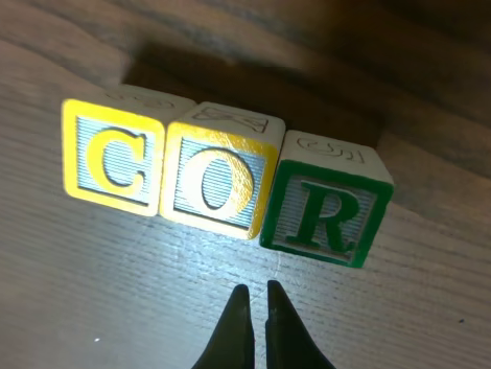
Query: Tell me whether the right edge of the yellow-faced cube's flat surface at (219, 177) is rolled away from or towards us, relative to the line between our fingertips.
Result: Towards us
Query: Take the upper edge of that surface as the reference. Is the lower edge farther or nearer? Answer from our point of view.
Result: Farther
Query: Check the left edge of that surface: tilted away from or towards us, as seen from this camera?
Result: Away from us
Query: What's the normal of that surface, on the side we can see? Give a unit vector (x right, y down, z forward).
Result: (-0.17, 0.37, -0.91)
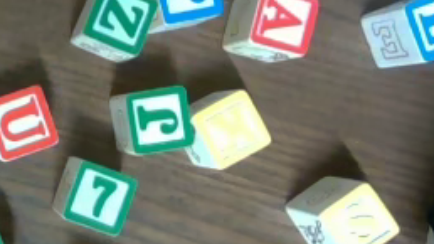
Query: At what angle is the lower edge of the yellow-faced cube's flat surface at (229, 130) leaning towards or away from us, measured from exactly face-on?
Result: Away from us by 2°
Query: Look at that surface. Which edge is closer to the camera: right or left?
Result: The left edge
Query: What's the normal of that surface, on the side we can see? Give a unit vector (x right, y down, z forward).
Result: (0.42, 0.02, -0.91)
